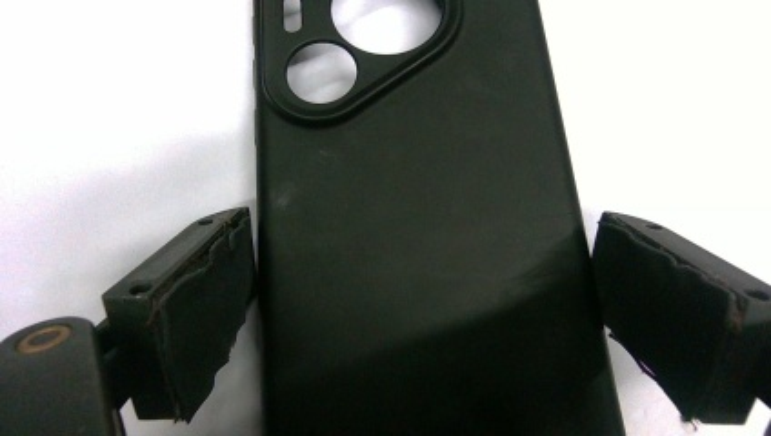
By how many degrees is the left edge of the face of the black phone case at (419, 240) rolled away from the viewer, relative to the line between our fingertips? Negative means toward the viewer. 2
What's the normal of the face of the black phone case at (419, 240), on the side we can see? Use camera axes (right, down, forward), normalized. x=-0.03, y=-0.16, z=-0.99
